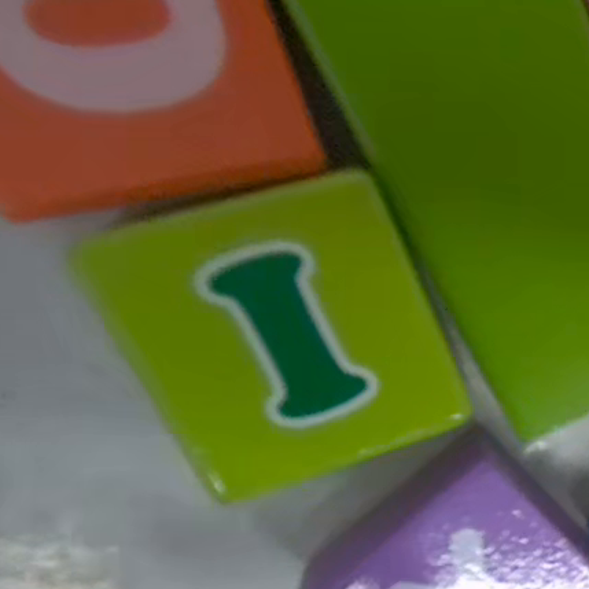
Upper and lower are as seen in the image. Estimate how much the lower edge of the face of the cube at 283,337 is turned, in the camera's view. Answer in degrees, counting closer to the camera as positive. -12
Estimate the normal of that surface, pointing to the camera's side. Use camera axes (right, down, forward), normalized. [-0.09, 0.17, -0.98]
